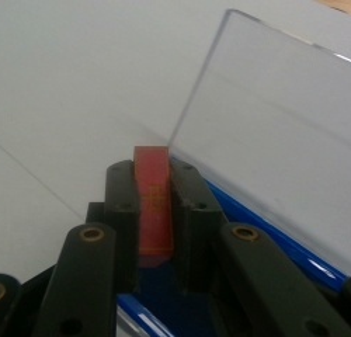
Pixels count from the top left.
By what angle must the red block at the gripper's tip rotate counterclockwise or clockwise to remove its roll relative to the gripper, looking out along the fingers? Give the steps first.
Ends: upper (151, 146); lower (158, 266)
Axis, lower to upper (right, down, forward): (-0.08, -0.91, 0.42)
Fingers: (-0.17, -0.31, 0.94)
Result: Turn it clockwise by 1 degree
